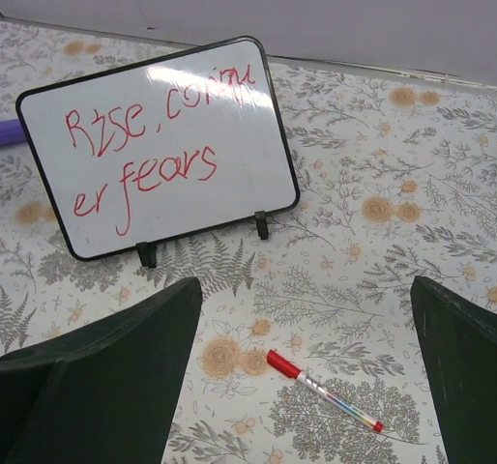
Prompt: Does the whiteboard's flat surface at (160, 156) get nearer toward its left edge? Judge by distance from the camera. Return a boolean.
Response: false

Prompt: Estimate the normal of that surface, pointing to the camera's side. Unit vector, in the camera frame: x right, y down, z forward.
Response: x=-0.10, y=0.18, z=-0.98

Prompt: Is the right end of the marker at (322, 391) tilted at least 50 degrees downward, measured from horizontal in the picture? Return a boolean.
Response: false

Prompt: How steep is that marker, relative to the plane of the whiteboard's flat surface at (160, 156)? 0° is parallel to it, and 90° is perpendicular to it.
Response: 23 degrees

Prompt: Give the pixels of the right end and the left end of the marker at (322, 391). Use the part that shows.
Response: (381, 430) and (266, 355)

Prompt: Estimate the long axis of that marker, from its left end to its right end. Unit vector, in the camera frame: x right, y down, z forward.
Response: x=0.80, y=0.46, z=-0.39

